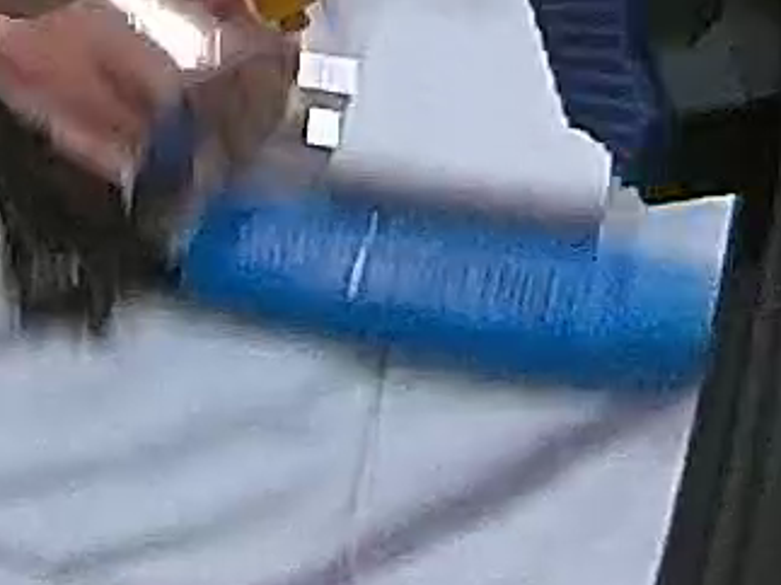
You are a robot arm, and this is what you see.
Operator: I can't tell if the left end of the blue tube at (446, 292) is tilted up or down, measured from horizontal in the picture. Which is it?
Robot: Up
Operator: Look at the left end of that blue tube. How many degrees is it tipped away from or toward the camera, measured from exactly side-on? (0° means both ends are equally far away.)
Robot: 6° away from the camera
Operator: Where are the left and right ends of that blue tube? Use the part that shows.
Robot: (184, 229) and (711, 332)
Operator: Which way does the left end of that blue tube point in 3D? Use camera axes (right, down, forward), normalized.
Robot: [-0.96, -0.25, 0.14]
